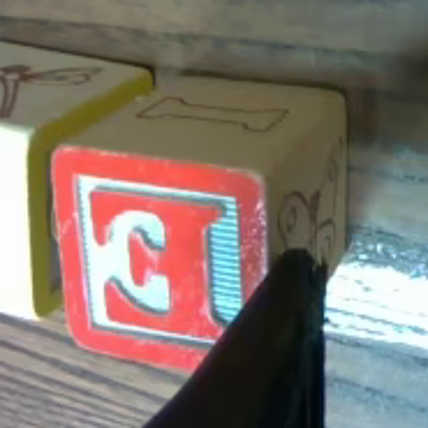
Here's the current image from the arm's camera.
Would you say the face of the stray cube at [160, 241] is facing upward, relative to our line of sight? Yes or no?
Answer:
No
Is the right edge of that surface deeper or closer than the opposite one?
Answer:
Closer
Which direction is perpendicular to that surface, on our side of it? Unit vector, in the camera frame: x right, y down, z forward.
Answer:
(-0.43, 0.44, -0.79)
